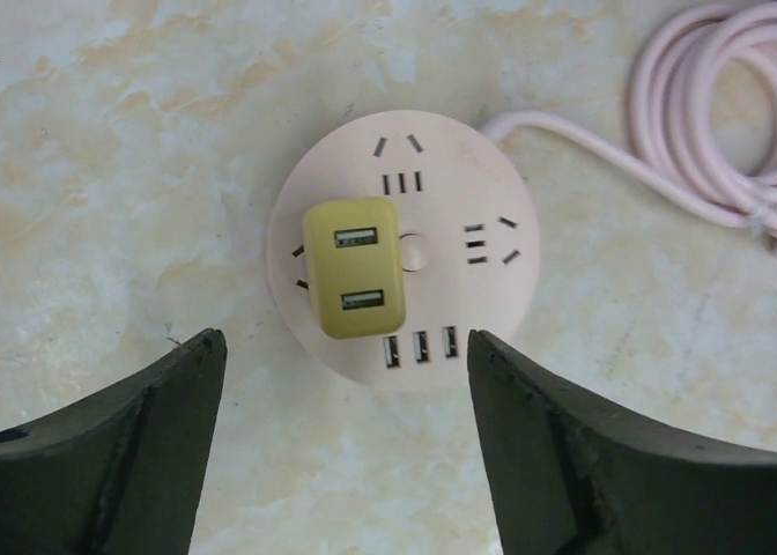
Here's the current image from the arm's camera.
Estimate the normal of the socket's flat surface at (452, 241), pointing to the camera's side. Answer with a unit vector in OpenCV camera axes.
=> x=0.24, y=0.06, z=-0.97
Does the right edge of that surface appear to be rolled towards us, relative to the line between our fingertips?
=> No
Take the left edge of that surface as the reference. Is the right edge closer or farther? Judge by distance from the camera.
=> Farther
